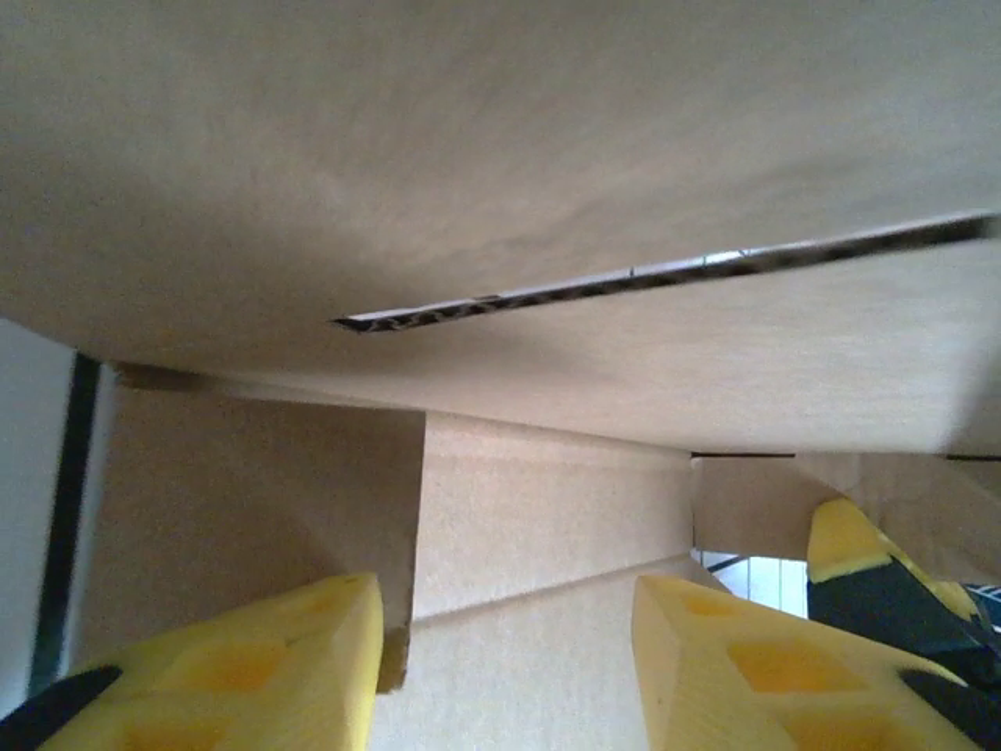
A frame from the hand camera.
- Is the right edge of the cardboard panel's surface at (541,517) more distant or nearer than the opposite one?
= more distant
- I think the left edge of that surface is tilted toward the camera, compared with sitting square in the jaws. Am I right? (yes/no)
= yes
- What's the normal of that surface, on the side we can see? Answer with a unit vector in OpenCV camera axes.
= (0.82, -0.03, -0.58)
